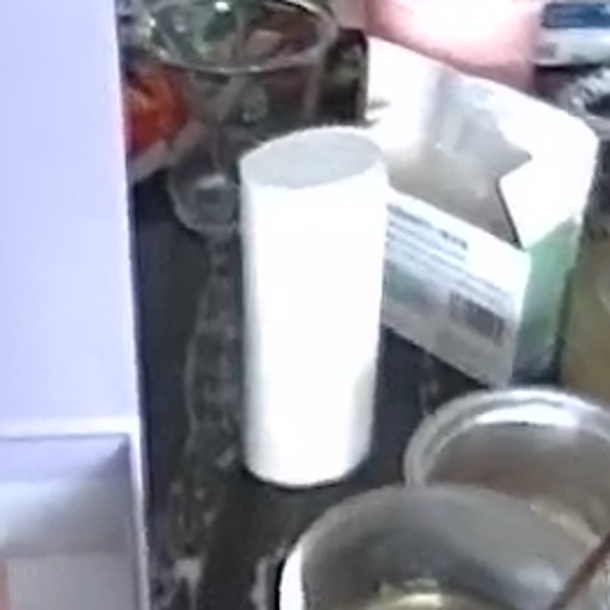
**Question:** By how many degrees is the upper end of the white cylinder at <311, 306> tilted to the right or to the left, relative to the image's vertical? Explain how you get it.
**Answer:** Ends: upper <317, 124>; lower <302, 487>
Result: Right by 2 degrees

